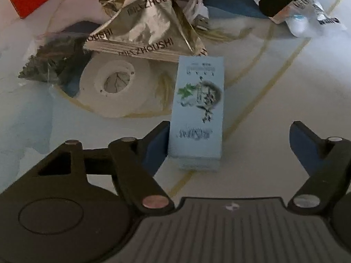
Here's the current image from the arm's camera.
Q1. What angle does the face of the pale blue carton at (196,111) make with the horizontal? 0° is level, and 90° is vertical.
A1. 3 degrees

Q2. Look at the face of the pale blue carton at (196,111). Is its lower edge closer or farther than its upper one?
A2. Closer

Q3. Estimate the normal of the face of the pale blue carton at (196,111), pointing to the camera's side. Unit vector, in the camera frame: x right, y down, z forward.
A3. x=-0.12, y=-0.35, z=-0.93

